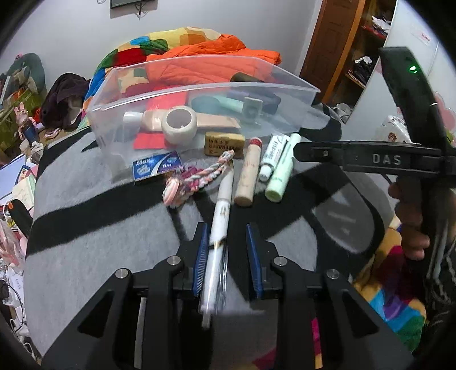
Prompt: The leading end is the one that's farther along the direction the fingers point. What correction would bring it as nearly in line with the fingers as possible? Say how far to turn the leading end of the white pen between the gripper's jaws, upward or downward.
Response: turn it 31 degrees down

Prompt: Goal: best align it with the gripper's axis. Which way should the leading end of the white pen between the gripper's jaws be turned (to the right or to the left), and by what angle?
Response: turn it 7 degrees left

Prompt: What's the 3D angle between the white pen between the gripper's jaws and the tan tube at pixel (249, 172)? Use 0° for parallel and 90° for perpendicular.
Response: 7 degrees

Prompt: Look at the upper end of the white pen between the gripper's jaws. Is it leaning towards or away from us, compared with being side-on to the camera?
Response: away

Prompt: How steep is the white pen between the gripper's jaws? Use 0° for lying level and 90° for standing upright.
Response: 4 degrees

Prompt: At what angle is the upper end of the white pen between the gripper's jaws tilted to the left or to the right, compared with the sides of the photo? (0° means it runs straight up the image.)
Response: 9 degrees right

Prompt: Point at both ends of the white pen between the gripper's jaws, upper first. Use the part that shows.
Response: (230, 161) and (204, 328)

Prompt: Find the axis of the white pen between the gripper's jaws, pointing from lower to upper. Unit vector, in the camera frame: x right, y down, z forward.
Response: x=0.11, y=-0.73, z=0.68

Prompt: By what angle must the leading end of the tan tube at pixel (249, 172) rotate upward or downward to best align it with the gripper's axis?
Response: turn it 34 degrees down

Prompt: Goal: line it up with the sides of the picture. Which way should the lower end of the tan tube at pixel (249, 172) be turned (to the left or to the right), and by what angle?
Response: turn it 11 degrees right

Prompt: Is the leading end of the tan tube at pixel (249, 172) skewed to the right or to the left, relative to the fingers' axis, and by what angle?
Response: 16 degrees right

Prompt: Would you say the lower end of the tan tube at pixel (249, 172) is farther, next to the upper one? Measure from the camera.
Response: no

